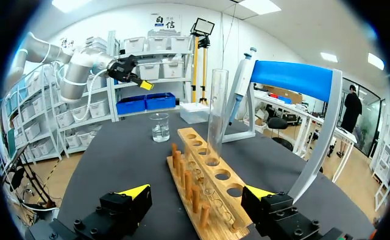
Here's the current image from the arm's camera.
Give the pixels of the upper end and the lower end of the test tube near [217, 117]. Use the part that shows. [220, 69] and [211, 165]
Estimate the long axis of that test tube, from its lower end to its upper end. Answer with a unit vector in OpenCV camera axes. (0.02, -0.93, -0.36)
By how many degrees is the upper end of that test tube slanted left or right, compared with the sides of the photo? 5 degrees right.
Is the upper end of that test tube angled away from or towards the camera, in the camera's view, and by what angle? 22 degrees towards.
